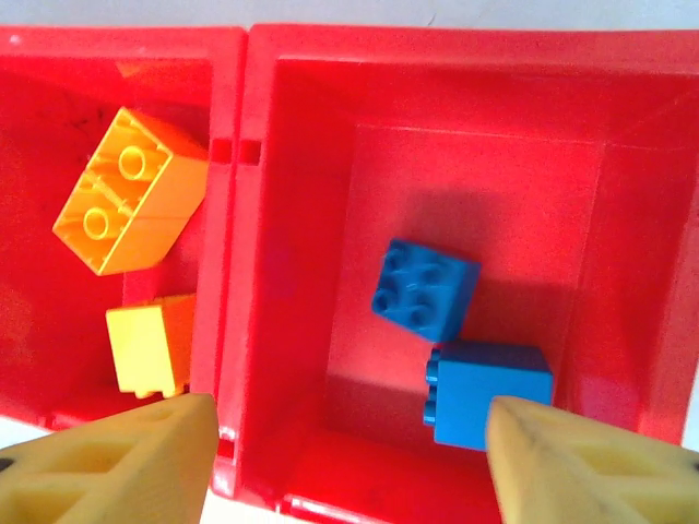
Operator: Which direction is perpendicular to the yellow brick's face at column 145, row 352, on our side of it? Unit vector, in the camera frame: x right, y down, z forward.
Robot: [-0.27, 0.12, -0.96]
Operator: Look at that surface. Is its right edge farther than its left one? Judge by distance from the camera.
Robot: no
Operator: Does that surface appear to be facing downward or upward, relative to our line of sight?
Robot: downward
